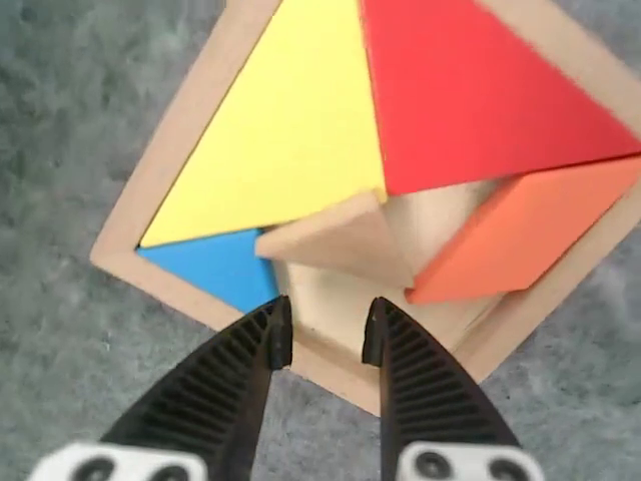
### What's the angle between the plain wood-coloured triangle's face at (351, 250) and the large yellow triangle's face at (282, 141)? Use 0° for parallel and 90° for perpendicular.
18°.

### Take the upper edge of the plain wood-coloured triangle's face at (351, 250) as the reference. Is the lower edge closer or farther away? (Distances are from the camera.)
Farther away.

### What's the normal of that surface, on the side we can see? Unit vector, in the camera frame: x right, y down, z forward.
x=-0.01, y=0.61, z=-0.80

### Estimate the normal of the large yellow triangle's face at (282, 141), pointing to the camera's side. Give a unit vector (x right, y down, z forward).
x=-0.02, y=0.33, z=-0.94

